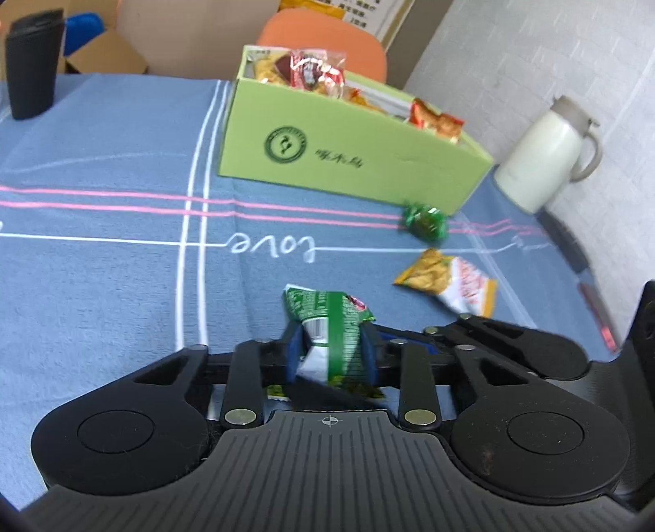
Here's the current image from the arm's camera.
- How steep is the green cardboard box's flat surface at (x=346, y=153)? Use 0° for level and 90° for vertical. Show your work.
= Normal (right, down, forward): x=0.22, y=0.76, z=-0.62
Up: x=0.36, y=-0.62, z=-0.70
Result: 88 degrees
